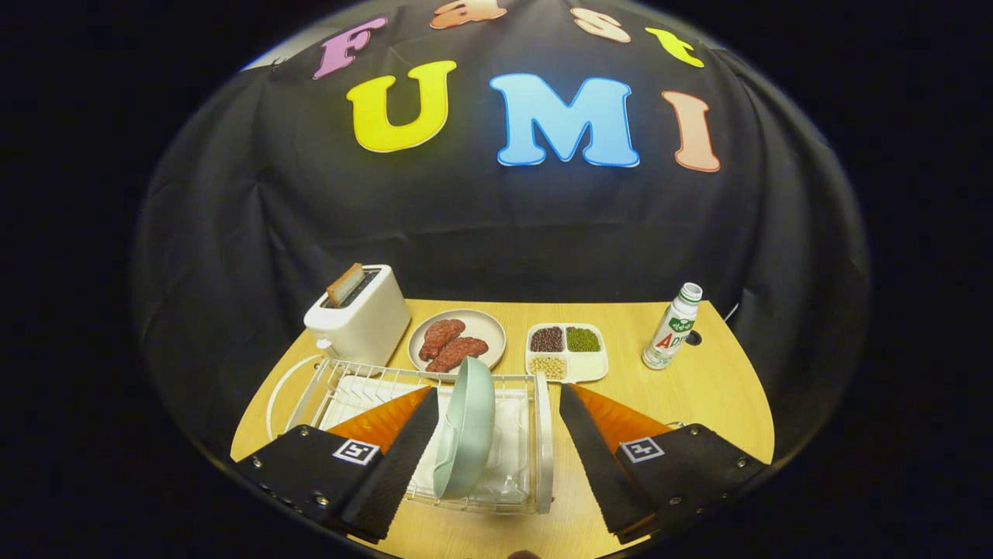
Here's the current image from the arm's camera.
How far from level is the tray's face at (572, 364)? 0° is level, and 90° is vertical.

1 deg

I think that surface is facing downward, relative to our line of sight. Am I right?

no

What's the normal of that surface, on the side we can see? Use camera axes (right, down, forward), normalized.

x=-0.06, y=-0.83, z=-0.55

